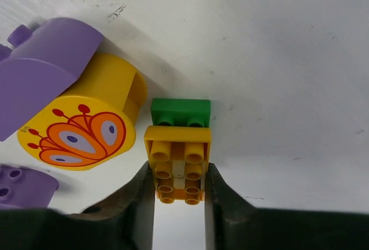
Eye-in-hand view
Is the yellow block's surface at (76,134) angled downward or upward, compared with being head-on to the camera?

downward

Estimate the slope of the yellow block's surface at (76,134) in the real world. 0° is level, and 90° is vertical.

2°

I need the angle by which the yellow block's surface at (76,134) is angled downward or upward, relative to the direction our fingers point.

upward by 2°

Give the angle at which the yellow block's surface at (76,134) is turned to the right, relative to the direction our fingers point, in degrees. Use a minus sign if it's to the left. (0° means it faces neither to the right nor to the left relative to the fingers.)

-3

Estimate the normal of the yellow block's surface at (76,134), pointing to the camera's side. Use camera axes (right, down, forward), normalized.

x=-0.07, y=0.70, z=-0.71

